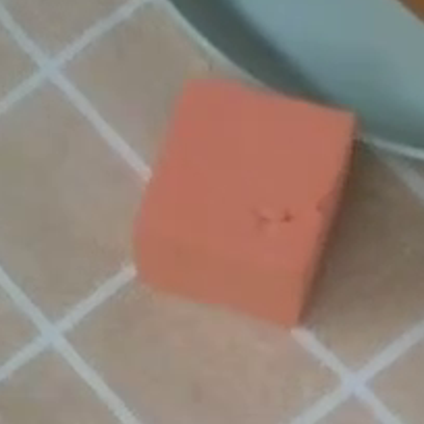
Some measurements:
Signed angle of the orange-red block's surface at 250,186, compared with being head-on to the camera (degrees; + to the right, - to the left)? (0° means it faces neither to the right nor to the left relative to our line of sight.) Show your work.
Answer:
Normal (right, down, forward): (-0.02, -0.36, -0.93)
Result: 0
